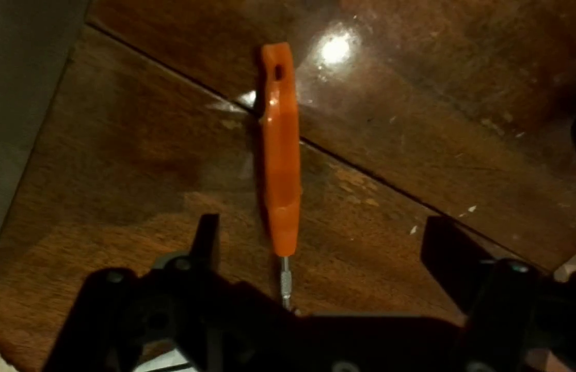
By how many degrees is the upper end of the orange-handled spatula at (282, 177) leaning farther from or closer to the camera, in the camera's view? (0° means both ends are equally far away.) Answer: 25° closer to the camera
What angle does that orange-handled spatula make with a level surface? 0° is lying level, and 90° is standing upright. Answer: 0°
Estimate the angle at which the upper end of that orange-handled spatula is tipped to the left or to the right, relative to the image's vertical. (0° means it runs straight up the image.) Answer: 1° to the left
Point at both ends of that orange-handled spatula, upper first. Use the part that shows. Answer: (280, 42) and (285, 309)
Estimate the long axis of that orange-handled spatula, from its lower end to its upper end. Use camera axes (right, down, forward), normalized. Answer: x=-0.01, y=-0.92, z=-0.40
